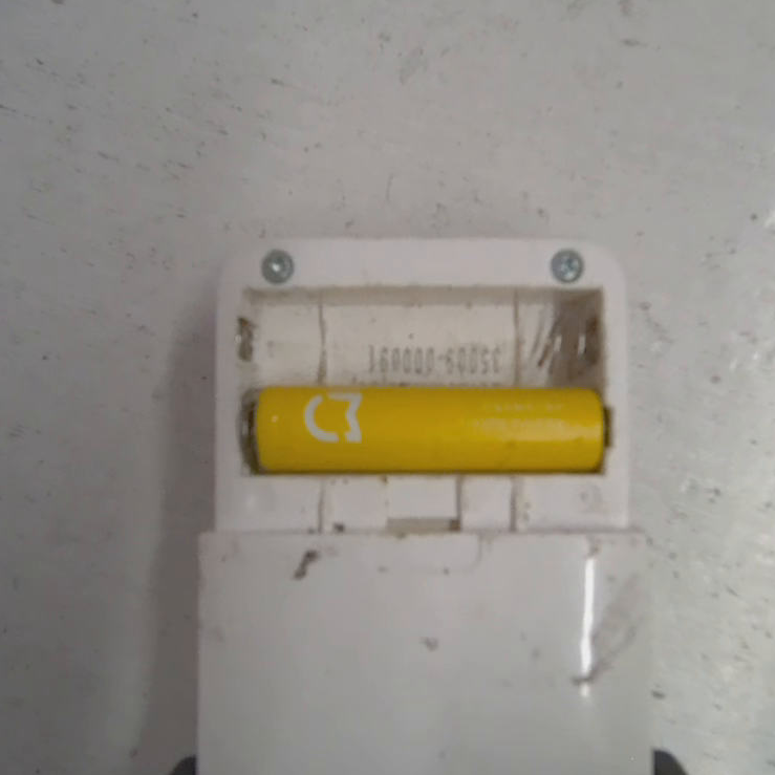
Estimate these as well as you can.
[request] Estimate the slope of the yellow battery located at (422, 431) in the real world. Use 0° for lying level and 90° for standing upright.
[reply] 2°
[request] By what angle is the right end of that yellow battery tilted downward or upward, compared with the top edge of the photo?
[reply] 1° downward
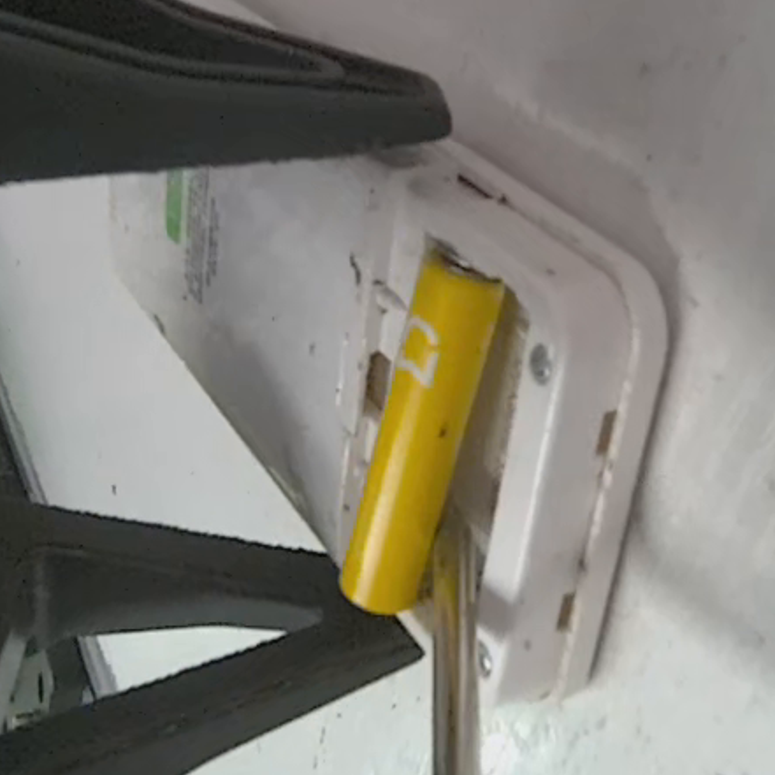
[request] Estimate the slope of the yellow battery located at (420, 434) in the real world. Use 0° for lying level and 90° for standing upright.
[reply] 8°
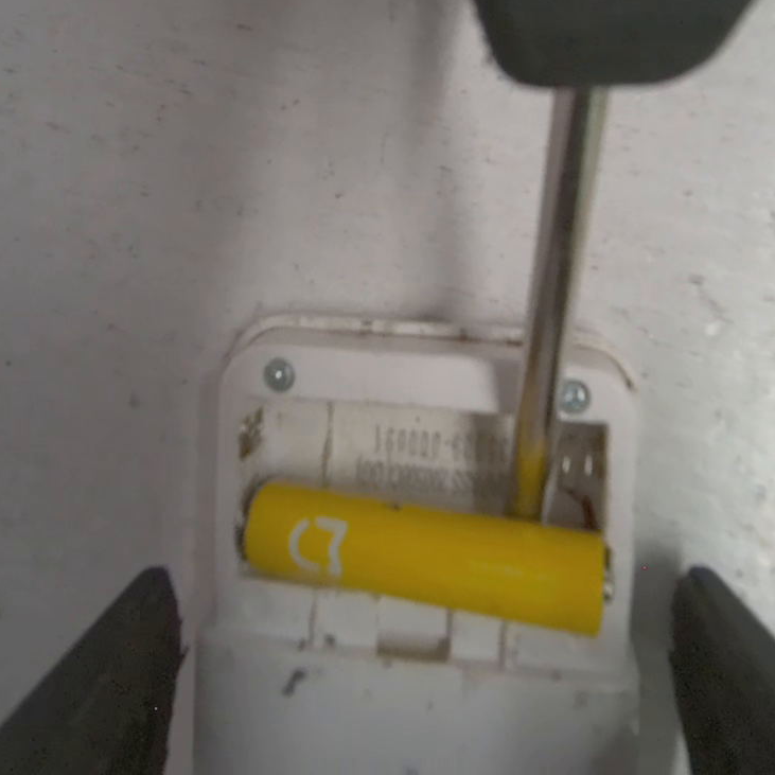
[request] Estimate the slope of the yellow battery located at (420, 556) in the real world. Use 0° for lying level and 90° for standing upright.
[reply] 5°
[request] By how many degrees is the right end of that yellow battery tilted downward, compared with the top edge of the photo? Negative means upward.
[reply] 11
